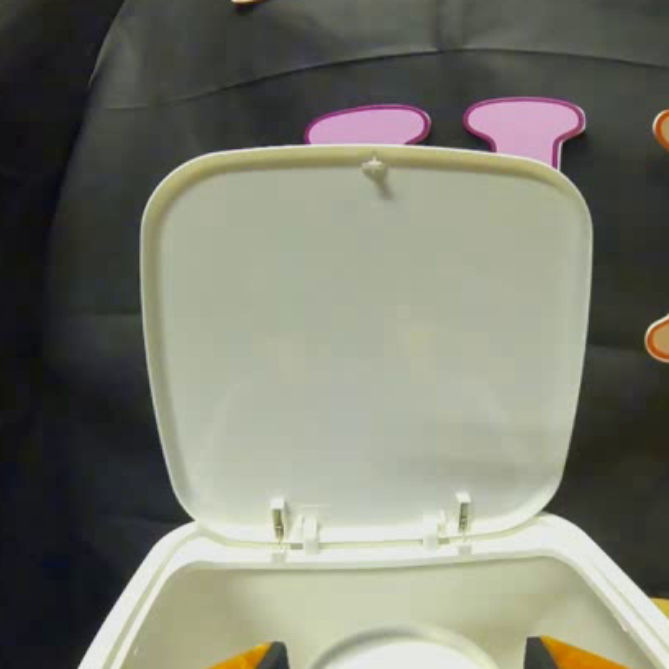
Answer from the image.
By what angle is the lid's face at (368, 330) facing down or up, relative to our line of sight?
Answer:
Down by 12°.
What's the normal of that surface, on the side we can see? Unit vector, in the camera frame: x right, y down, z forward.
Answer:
x=-0.01, y=0.21, z=-0.98
